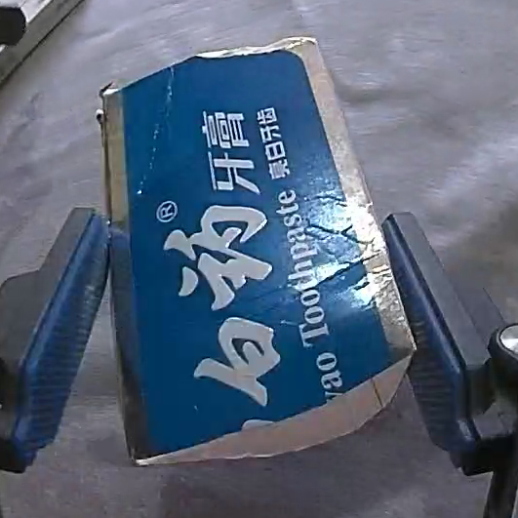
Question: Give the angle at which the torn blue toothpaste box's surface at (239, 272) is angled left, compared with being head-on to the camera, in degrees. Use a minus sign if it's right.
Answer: 8

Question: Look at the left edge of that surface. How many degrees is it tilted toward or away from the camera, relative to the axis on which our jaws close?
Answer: away by 8 degrees

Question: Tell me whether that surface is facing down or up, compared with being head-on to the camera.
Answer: up

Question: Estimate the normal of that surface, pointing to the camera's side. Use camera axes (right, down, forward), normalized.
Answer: (-0.10, -0.42, -0.90)

